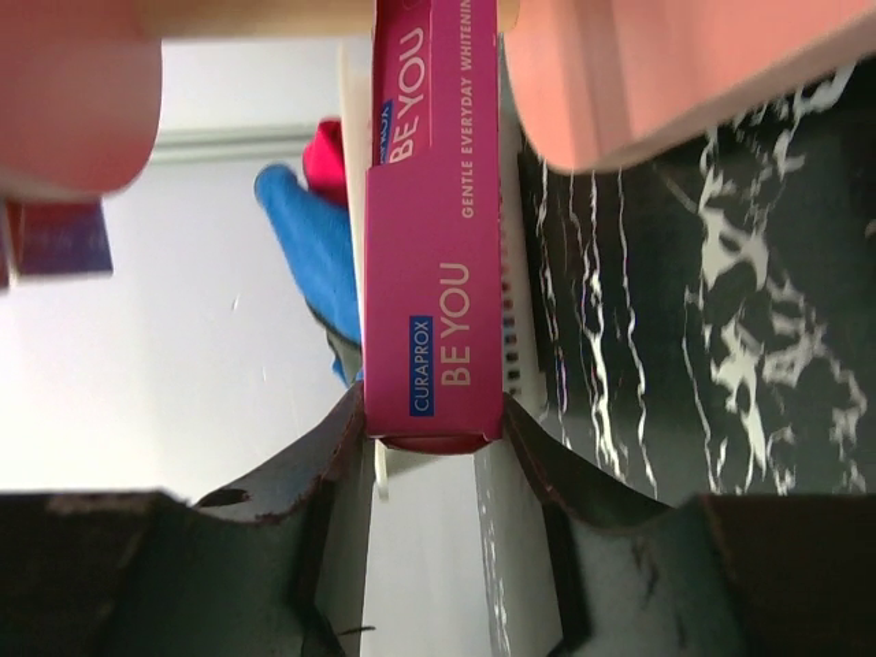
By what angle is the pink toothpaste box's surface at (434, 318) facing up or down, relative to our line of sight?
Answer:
up by 7 degrees
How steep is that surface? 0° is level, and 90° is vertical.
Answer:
89 degrees
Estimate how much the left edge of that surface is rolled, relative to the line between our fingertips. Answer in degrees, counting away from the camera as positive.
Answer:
-5
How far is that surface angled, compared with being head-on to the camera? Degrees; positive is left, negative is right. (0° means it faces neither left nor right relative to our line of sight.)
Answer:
-4
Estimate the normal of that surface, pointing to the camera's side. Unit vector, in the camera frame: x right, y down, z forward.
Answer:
[0.08, -0.10, -0.99]
